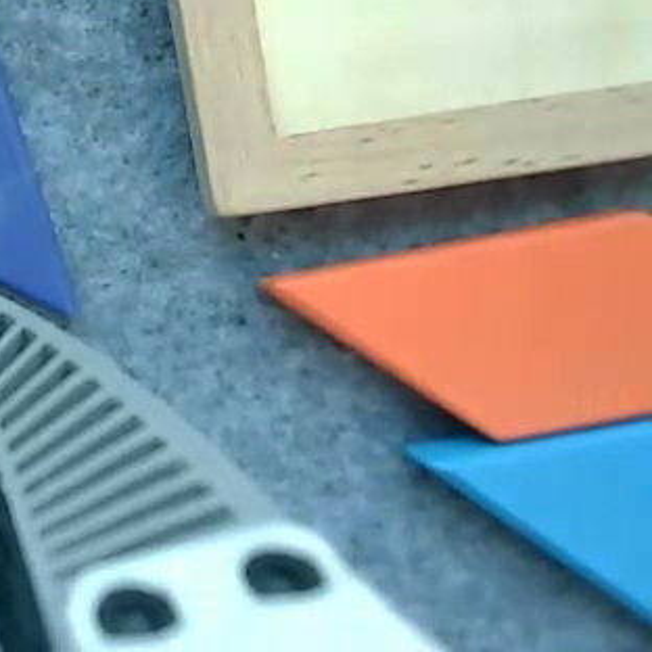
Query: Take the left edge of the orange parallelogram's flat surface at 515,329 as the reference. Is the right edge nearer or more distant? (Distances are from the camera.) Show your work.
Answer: Normal (right, down, forward): (0.24, 0.10, -0.97)
Result: more distant
